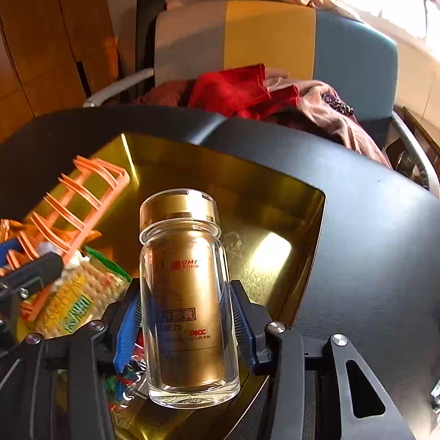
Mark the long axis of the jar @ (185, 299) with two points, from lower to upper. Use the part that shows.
(195, 408) and (177, 189)

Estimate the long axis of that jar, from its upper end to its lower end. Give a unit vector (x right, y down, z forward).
(0.14, 0.91, -0.38)

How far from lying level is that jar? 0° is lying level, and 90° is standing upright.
16 degrees.

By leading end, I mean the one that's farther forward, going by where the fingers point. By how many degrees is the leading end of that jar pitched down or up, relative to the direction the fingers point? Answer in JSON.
{"direction": "up", "degrees": 53}

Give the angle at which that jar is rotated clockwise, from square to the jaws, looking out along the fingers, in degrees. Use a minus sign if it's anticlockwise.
-6

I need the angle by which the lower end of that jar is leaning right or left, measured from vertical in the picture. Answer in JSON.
{"direction": "right", "degrees": 5}

